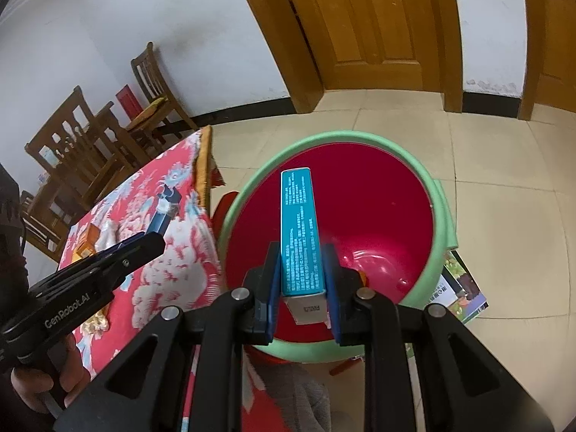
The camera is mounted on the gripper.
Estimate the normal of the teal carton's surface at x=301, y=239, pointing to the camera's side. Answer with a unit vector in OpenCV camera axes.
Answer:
[-0.22, -0.65, -0.72]
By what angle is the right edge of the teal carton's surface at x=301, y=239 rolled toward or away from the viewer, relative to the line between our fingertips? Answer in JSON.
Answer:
{"direction": "toward", "degrees": 11}
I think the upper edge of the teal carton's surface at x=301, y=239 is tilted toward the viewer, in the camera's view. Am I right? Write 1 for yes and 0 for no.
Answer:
0
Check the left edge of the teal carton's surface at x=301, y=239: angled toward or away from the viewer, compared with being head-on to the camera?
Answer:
Away.
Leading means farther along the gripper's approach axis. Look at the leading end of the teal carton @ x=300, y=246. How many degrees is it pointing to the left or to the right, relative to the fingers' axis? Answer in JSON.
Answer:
{"direction": "left", "degrees": 4}
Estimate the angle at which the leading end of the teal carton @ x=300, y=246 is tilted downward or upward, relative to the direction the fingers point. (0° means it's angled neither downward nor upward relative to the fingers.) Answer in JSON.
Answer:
{"direction": "up", "degrees": 27}
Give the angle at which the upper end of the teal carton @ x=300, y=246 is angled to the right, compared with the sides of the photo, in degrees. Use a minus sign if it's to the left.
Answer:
-5
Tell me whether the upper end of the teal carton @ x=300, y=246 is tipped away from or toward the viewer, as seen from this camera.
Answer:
Away.
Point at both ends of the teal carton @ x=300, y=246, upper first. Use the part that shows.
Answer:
x=294, y=168 and x=306, y=324
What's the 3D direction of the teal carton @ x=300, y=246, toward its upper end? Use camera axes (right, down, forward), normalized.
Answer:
[-0.03, -0.75, 0.66]
